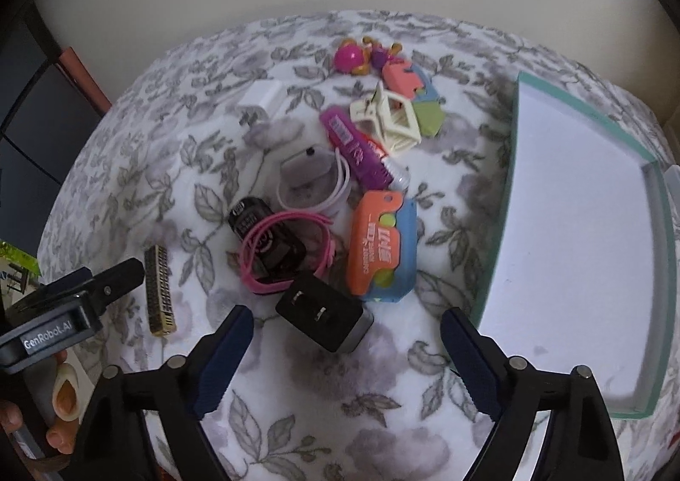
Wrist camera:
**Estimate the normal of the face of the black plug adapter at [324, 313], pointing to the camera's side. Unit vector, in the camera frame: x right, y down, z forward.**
x=-0.14, y=-0.31, z=-0.94

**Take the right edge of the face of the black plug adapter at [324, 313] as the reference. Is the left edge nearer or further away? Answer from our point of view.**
further away

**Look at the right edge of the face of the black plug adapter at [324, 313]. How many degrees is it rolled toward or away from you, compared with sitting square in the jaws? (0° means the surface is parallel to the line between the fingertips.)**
7° toward me

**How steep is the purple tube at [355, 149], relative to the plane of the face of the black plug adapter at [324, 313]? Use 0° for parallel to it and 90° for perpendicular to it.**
7°

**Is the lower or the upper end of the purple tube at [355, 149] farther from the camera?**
the upper end

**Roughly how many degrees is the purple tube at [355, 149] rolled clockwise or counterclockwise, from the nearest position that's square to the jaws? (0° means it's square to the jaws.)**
32° counterclockwise

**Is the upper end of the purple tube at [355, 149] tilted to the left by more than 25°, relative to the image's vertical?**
yes

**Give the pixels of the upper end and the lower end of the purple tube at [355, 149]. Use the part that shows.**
[326, 109] and [383, 190]

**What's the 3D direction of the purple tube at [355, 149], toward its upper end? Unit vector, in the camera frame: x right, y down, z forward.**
x=-0.48, y=-0.85, z=0.22

